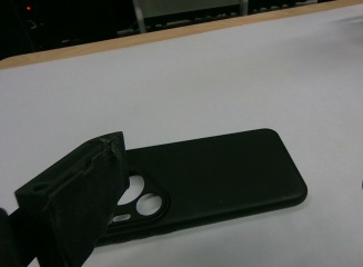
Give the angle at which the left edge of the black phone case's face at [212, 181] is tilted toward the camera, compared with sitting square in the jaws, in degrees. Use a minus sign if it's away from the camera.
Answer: 0
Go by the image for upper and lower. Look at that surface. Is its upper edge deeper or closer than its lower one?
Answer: deeper
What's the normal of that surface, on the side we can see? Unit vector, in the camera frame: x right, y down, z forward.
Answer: x=-0.12, y=-0.71, z=-0.69
